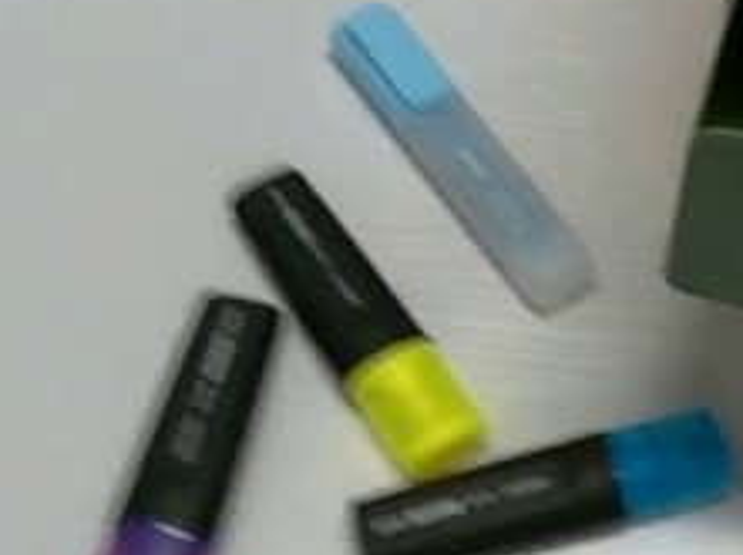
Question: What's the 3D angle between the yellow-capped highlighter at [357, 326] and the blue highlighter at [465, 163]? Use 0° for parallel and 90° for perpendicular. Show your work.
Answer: Ends: lower [452, 464]; upper [257, 179]
Axis, upper to lower (right, down, forward): x=0.48, y=0.73, z=-0.49
Other ends: upper [350, 13]; lower [573, 303]
Other axis, lower to upper: x=-0.54, y=-0.75, z=0.38
Result: 7 degrees

